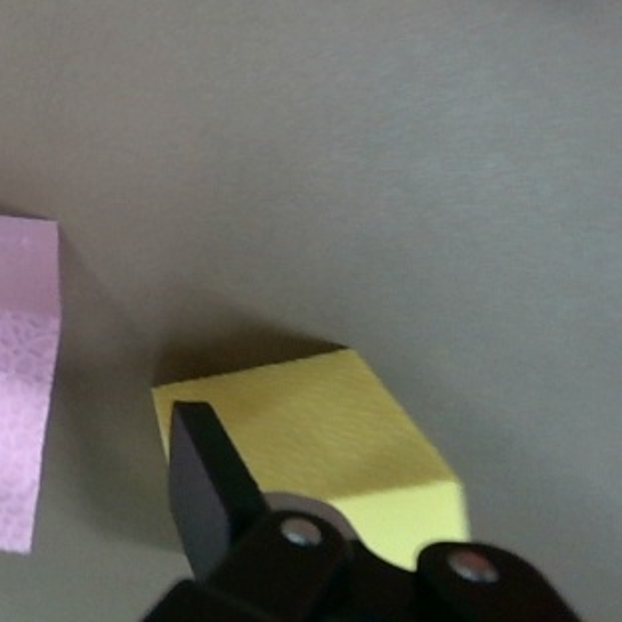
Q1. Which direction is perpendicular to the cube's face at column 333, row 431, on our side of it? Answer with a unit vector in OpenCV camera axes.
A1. (-0.08, -0.87, -0.49)

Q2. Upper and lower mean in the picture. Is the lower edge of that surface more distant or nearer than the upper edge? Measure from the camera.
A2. nearer

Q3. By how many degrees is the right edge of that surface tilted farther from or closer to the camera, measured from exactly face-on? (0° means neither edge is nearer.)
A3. closer to the camera by 5°

